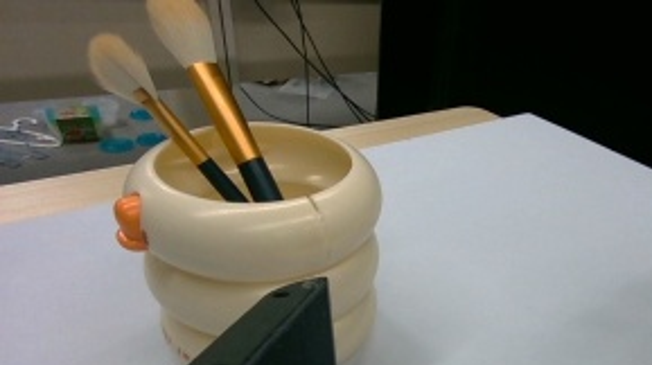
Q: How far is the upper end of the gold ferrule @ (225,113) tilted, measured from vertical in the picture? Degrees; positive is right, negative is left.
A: -28
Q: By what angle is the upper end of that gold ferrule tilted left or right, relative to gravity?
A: 22° left
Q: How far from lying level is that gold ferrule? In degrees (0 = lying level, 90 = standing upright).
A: 54°
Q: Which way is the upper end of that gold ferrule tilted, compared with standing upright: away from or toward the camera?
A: away
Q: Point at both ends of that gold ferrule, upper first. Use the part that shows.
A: (198,63) and (249,160)
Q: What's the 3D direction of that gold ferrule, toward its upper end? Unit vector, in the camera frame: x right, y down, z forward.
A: x=-0.41, y=-0.91, z=0.00
